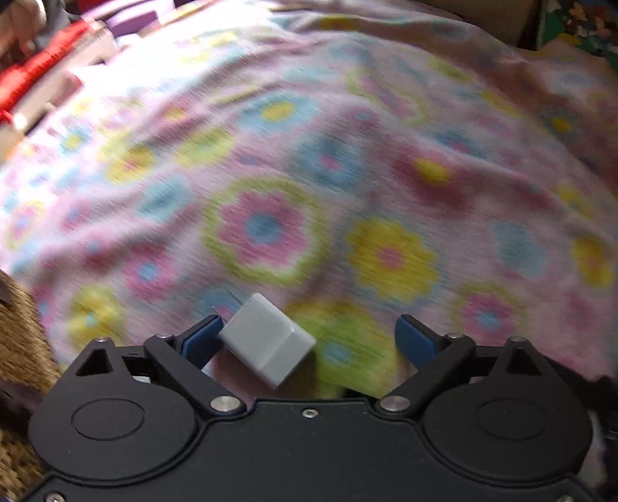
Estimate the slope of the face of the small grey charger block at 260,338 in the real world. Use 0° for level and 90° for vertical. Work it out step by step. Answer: Normal (right, down, forward): (-0.03, -0.35, -0.94)
Up: (-0.03, -0.43, -0.90)
Result: 5 degrees
